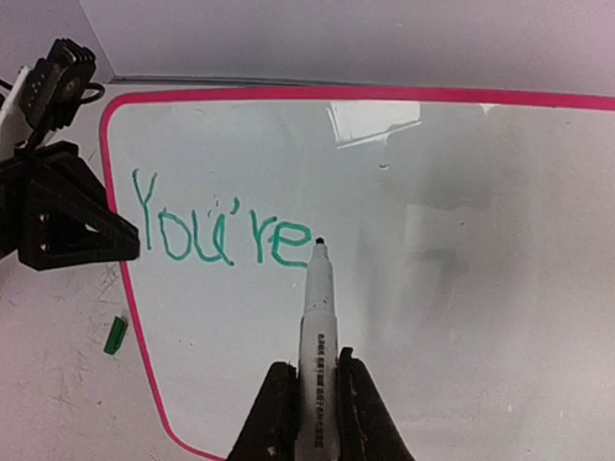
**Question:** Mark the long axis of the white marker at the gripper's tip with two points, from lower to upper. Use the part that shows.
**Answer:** (316,460) and (319,239)

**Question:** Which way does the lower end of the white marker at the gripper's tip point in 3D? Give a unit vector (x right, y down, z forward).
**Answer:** [-0.03, 0.52, -0.85]

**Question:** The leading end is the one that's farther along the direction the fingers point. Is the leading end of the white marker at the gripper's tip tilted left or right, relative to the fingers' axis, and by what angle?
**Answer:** right by 1 degree

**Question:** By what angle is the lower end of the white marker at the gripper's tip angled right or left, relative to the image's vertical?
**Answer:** left by 1 degree

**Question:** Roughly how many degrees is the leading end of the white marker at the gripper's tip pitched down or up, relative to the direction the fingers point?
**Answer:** down by 4 degrees

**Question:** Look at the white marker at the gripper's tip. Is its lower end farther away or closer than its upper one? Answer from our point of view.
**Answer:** closer

